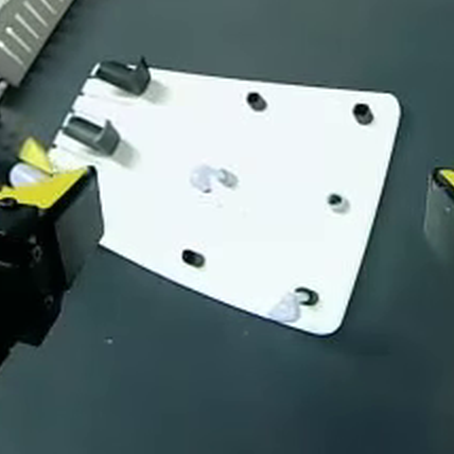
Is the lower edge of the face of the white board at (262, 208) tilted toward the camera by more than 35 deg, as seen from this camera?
Nope
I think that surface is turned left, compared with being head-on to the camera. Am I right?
Yep
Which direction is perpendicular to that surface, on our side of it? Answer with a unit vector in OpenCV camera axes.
[-0.46, -0.26, -0.85]
